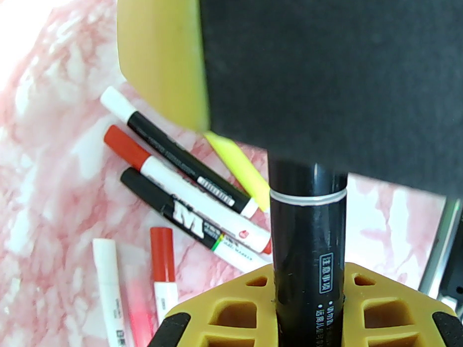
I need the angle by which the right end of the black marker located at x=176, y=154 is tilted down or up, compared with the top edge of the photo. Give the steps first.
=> Ends: right x=253, y=213; left x=104, y=91
Result: down by 39°
